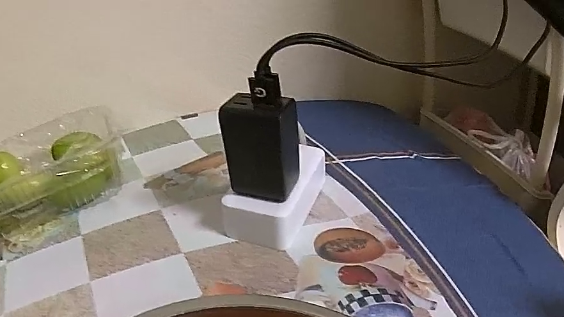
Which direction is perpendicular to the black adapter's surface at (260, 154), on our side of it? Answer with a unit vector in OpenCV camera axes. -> [-0.23, 0.45, -0.86]
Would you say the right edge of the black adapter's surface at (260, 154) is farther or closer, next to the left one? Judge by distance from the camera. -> Closer
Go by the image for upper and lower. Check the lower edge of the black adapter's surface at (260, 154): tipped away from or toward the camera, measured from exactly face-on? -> Away
